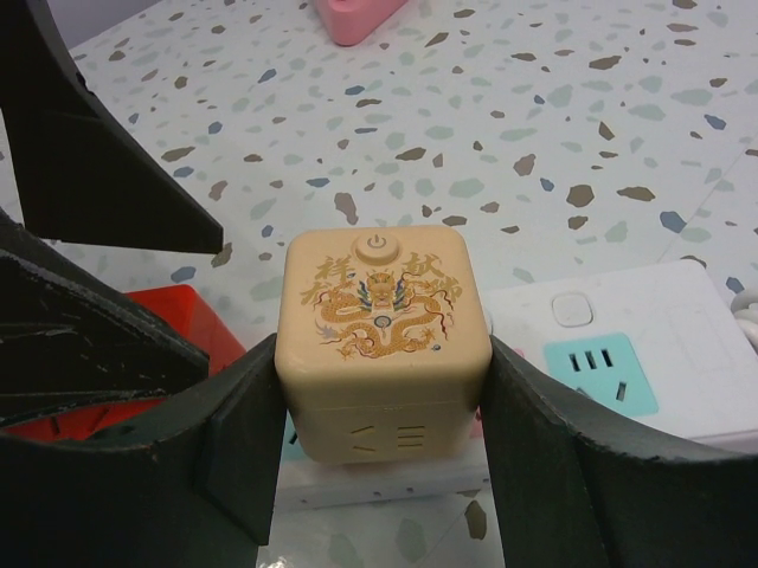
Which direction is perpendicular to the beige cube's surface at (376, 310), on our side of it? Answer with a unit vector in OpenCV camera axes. x=-0.03, y=-0.67, z=-0.74
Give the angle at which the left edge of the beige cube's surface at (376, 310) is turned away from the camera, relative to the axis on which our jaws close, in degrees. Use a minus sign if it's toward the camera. 1
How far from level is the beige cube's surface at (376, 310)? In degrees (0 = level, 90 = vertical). 10 degrees.
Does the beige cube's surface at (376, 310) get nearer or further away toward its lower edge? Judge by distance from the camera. Nearer.
